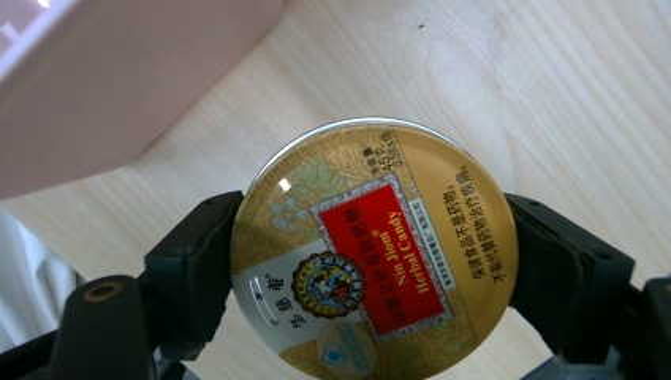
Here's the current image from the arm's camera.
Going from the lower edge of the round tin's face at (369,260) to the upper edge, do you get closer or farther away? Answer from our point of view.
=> closer
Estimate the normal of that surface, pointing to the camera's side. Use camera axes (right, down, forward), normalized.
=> [-0.03, 0.22, -0.97]
